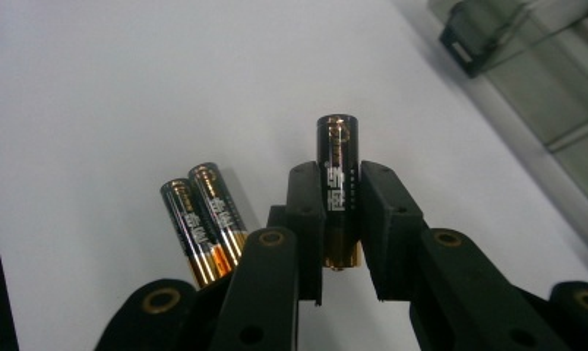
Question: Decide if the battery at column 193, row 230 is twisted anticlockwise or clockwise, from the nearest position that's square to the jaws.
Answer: Anticlockwise.

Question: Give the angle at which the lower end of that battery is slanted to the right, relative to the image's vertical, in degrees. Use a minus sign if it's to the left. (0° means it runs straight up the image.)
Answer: 25

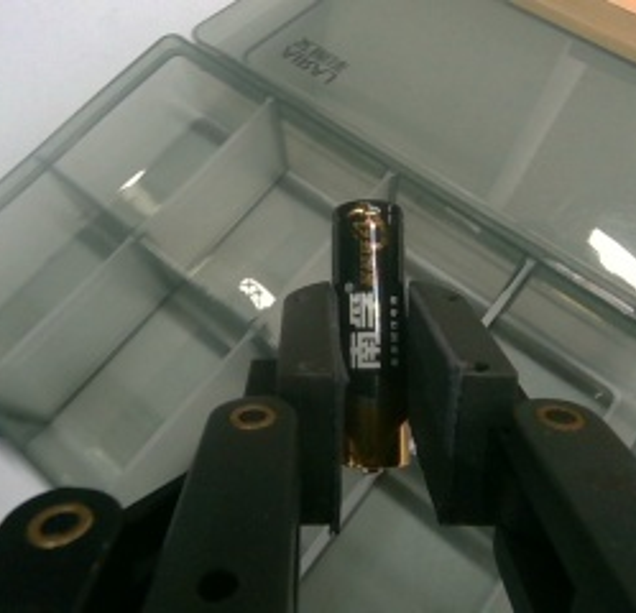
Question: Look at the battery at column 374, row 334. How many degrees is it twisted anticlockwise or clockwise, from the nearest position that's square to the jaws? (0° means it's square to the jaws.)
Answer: 1° anticlockwise.

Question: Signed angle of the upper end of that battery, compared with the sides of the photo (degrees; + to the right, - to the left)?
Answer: -1

